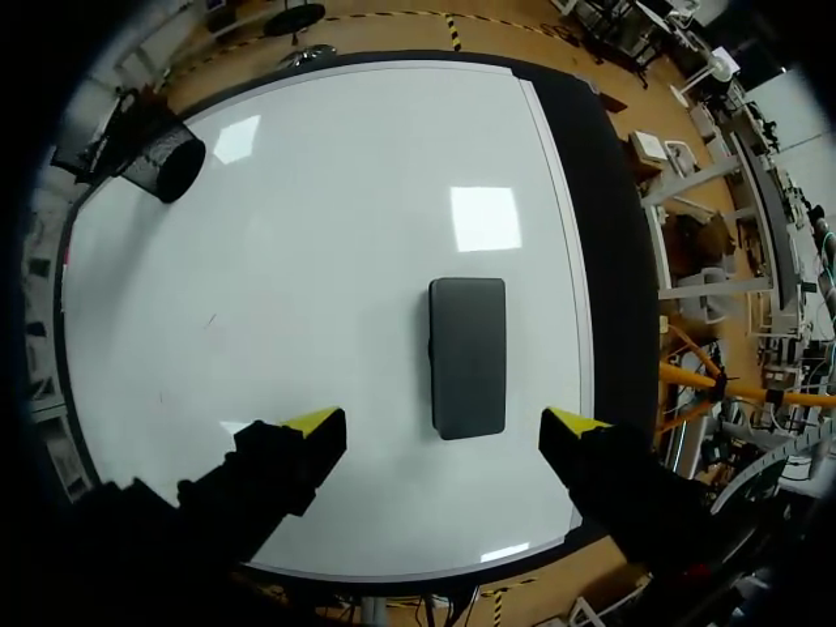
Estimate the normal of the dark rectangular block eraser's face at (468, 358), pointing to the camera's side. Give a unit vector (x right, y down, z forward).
[0.06, -0.04, -1.00]
